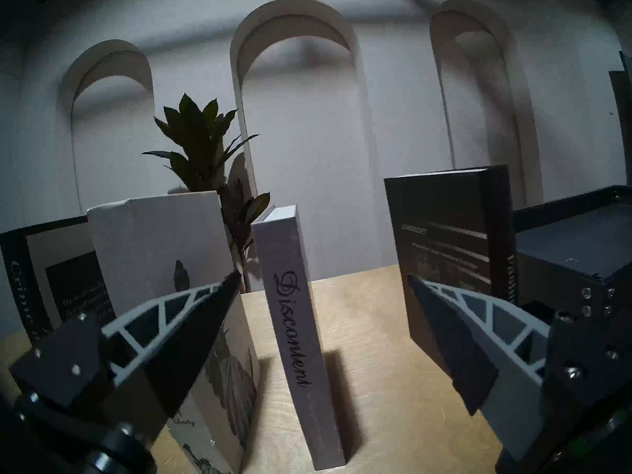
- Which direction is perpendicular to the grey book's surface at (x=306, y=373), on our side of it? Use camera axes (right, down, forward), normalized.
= (0.03, 0.21, -0.98)
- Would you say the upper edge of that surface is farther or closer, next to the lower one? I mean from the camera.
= Closer
